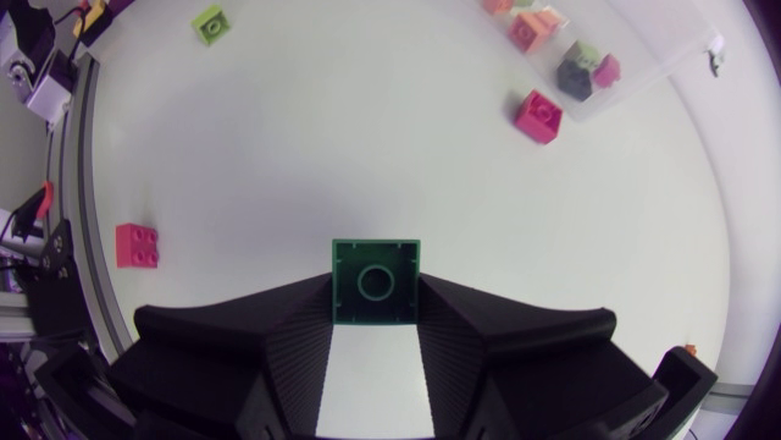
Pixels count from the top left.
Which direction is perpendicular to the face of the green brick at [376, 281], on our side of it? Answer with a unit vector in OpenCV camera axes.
(0.08, -0.09, -0.99)

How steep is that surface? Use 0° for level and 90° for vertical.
5°

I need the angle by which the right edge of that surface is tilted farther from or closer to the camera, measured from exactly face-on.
farther from the camera by 2°

